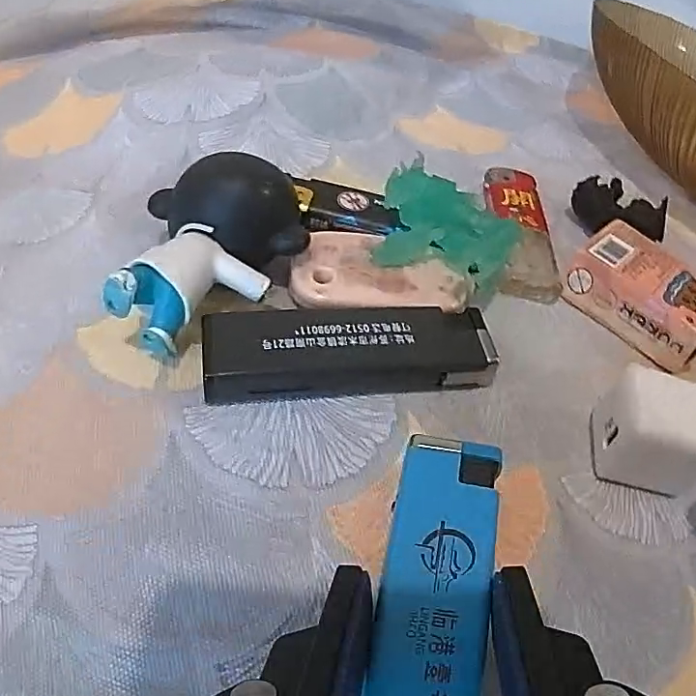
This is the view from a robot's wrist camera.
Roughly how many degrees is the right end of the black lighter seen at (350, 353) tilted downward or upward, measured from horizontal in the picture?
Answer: 2° up
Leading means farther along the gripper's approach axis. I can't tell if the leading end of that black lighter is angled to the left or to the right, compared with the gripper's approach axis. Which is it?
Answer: right
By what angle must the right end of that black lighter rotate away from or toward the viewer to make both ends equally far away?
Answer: turn it 19° toward the viewer
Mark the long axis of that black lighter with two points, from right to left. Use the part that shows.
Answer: (499, 349) and (201, 361)
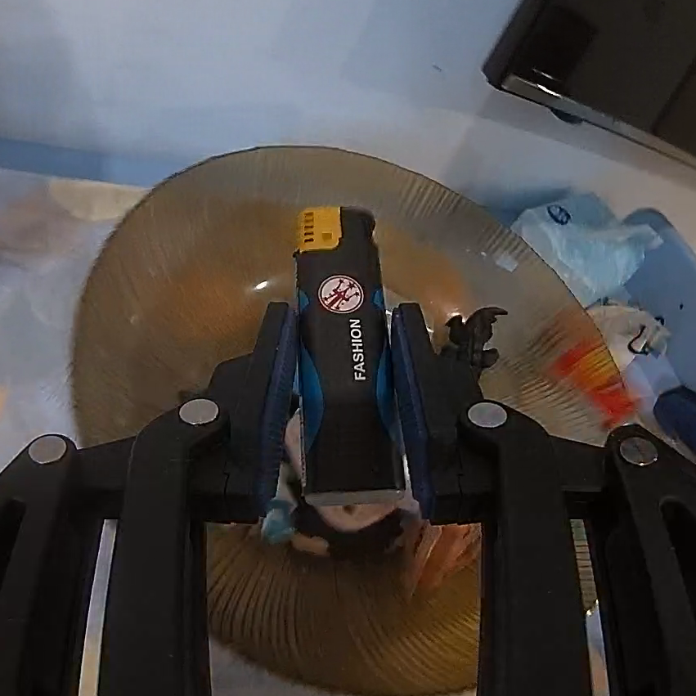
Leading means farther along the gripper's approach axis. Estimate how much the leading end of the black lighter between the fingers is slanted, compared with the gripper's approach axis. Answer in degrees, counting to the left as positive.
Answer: 4
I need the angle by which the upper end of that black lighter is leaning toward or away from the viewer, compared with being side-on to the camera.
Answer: 22° away
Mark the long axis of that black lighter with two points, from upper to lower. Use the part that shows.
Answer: (333, 206) and (355, 504)
